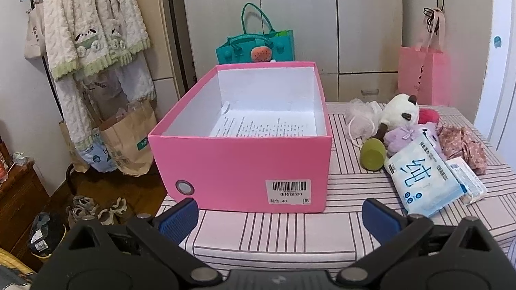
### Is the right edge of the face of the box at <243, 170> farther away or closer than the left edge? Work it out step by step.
Normal (right, down, forward): (-0.16, 0.55, -0.82)
Result: Closer.

